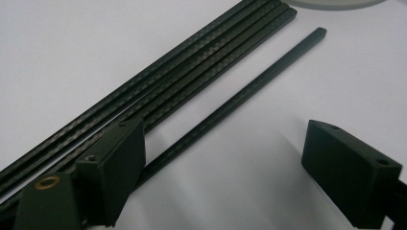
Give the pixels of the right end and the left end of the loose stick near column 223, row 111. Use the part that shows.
column 325, row 29 and column 130, row 185
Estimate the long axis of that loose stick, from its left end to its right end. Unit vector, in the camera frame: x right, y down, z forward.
(0.76, -0.59, 0.26)
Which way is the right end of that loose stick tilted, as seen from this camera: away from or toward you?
Away.
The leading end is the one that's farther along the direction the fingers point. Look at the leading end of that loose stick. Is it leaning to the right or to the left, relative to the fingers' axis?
Right.
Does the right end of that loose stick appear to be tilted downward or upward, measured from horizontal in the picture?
Up.
